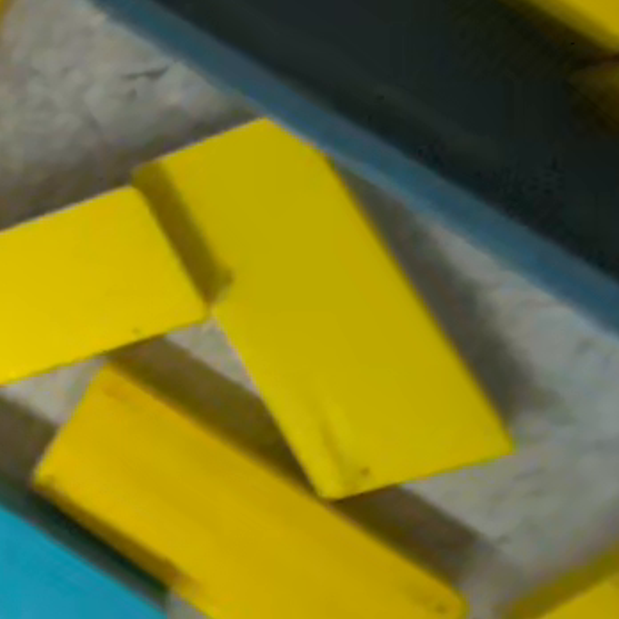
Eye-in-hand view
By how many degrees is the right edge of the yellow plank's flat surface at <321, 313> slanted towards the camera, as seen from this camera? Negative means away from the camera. -5
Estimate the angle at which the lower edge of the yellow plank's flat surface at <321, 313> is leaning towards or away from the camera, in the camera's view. 4° away from the camera.
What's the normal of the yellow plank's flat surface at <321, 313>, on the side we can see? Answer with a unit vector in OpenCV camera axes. [0.08, 0.06, -1.00]
